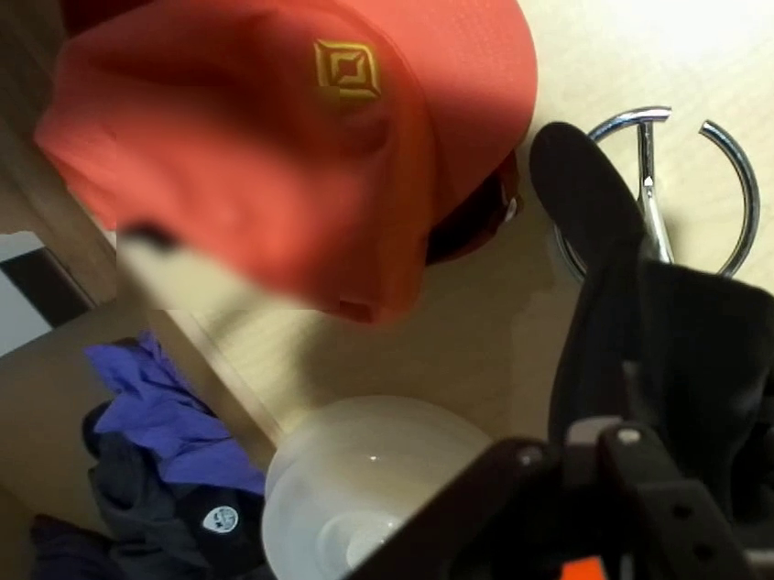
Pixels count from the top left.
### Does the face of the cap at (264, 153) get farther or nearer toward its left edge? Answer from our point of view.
Farther.

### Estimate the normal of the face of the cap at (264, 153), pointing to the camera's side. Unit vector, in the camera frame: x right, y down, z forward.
(-0.20, 0.05, -0.98)

